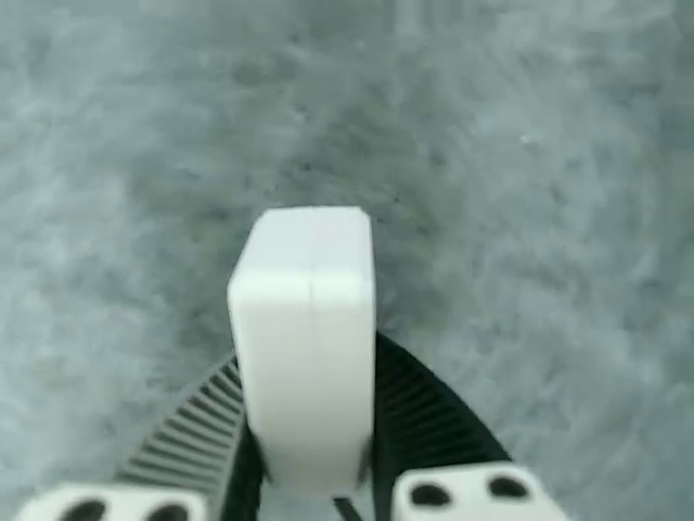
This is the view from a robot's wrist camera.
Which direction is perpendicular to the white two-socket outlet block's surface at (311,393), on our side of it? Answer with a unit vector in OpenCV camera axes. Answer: (0.02, 0.51, -0.86)
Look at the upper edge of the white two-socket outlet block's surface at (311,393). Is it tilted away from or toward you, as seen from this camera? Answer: Toward me
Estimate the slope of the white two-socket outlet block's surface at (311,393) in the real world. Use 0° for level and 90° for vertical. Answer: 18 degrees
